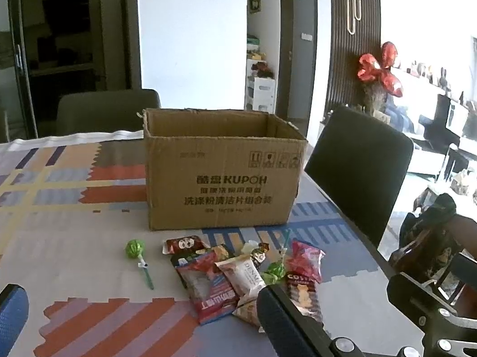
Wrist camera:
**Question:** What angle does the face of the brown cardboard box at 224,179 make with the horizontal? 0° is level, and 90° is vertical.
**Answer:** 89 deg

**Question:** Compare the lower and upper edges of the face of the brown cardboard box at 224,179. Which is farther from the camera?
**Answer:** Lower

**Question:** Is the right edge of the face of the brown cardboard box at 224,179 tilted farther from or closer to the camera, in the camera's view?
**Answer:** Farther

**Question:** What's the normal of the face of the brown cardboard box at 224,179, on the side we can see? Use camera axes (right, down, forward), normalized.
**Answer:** (0.27, 0.49, -0.83)

